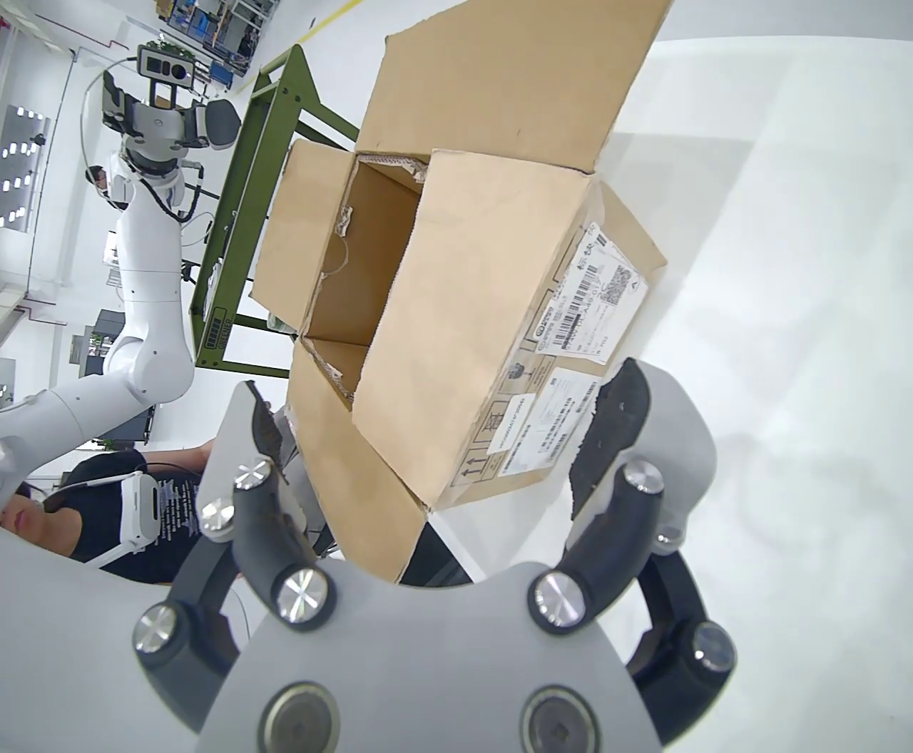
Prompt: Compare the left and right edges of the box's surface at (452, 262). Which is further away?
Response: Left.

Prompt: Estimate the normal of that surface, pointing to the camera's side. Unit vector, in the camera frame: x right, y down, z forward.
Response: (-0.67, -0.06, -0.74)

